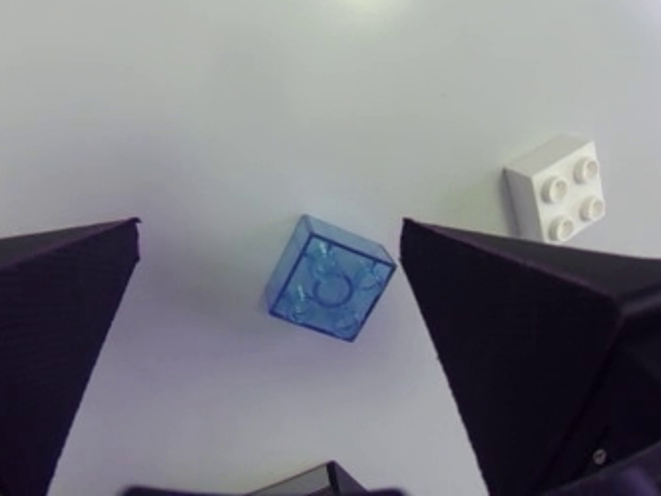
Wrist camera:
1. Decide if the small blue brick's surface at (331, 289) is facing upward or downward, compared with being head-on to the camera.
Downward.
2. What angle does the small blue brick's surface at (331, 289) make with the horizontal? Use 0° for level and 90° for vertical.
7°.
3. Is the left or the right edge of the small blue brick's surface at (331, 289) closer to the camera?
The left edge.
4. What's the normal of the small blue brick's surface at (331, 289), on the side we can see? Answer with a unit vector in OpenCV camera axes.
x=0.17, y=0.25, z=-0.95
